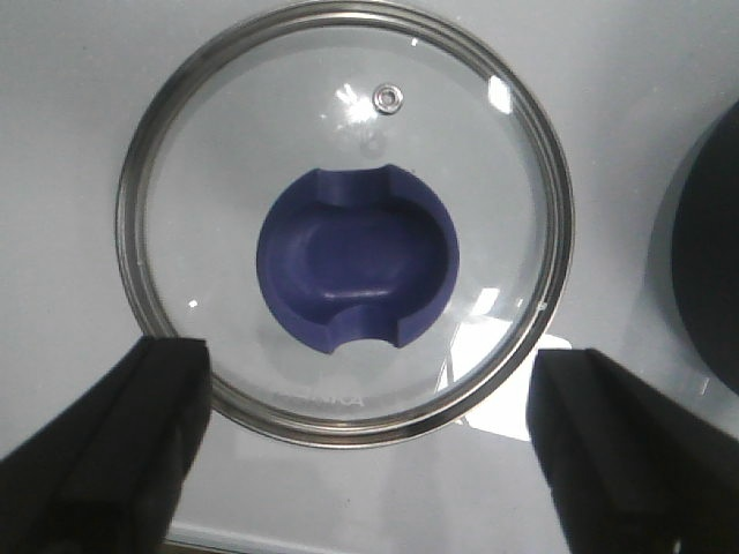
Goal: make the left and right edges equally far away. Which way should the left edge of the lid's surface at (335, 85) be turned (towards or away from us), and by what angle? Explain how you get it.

Normal (right, down, forward): (0.07, 0.22, -0.97)
Result: Turn it 1° away from us

